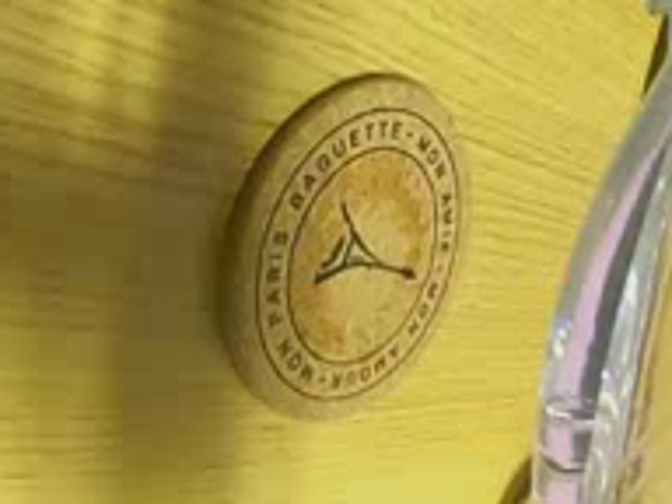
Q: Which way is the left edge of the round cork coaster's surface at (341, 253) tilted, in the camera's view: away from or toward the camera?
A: Toward
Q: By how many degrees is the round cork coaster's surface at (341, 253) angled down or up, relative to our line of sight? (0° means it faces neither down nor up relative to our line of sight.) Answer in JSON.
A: {"direction": "down", "degrees": 12}
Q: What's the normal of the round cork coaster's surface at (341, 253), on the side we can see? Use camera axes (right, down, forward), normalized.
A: [0.74, 0.13, -0.66]
